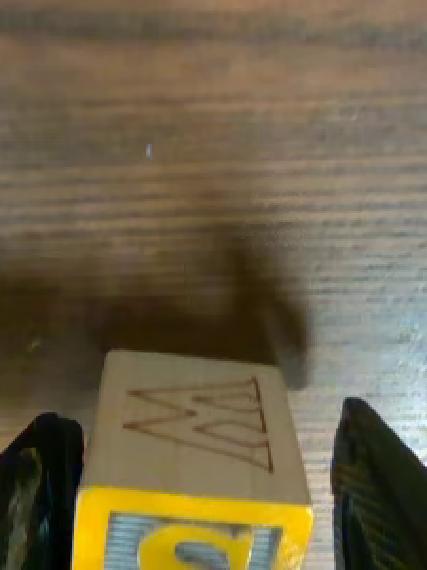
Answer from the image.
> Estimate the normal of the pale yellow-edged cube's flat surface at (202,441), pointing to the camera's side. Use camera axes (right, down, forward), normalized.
x=0.11, y=-0.88, z=-0.46
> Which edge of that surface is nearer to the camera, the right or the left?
left
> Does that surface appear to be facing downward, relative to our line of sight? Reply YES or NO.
NO
